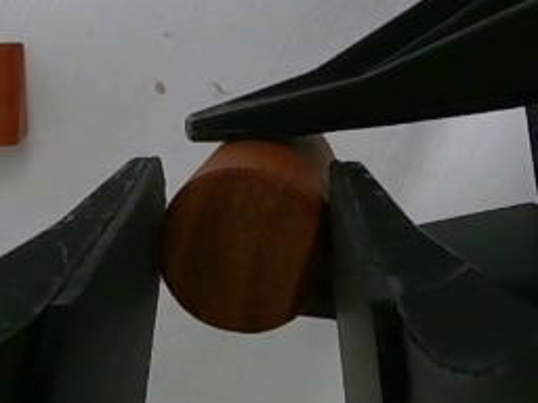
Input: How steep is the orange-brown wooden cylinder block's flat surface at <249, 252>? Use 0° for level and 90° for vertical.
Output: 17°
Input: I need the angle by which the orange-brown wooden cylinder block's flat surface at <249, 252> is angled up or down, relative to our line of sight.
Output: 17° down
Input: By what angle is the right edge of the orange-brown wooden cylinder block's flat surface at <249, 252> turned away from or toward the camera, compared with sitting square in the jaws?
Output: 5° toward the camera
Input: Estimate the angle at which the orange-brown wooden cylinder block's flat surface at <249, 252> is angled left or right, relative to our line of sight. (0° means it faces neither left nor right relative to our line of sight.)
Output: 8° left
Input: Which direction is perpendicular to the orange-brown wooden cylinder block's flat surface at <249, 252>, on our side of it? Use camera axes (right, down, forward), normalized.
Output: (-0.11, 0.23, -0.97)
